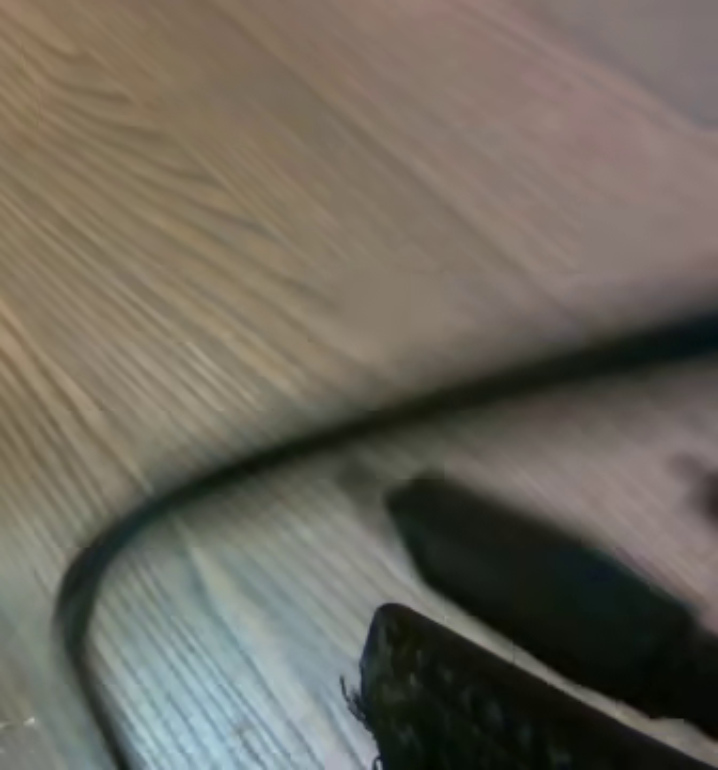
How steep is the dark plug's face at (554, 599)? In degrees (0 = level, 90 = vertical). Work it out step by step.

Normal (right, down, forward): x=0.45, y=-0.44, z=-0.78
Up: x=0.45, y=-0.42, z=-0.79
Result: 1°

